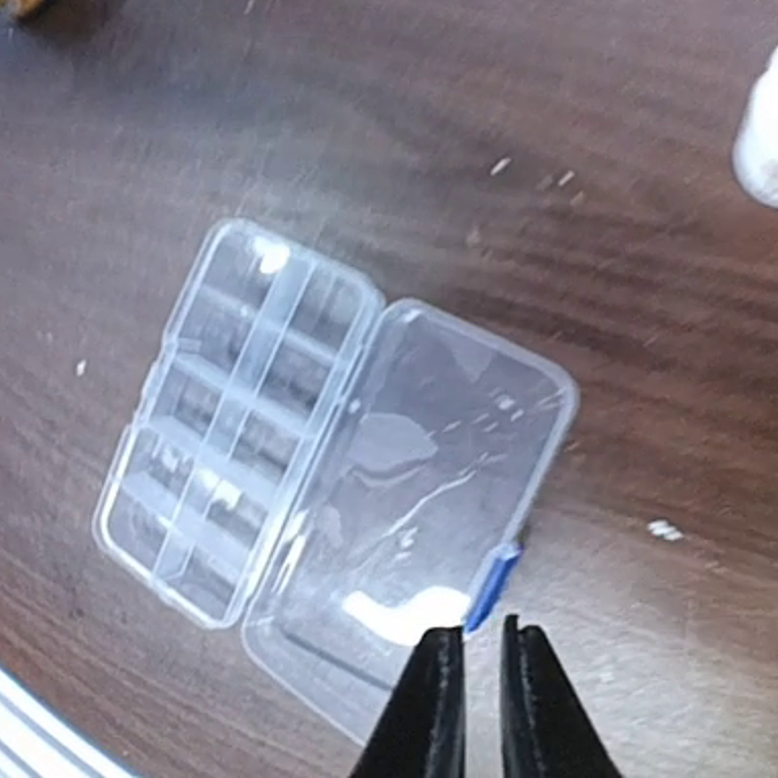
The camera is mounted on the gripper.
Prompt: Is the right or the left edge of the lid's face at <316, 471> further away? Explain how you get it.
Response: Normal (right, down, forward): (-0.32, -0.03, -0.95)
Result: Left.

